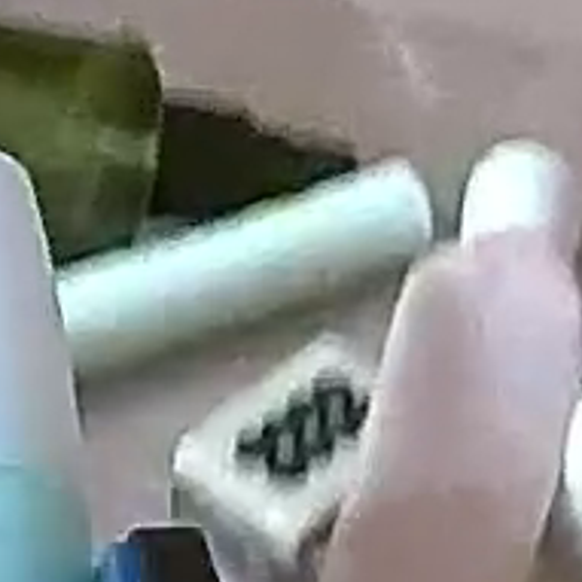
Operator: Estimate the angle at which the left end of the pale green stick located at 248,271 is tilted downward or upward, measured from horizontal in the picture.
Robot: 19 deg downward
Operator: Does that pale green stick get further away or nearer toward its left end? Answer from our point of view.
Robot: nearer
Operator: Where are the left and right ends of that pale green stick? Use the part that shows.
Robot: 58,336 and 436,203
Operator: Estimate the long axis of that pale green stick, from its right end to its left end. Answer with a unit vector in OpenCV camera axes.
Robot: [-0.87, 0.31, -0.37]
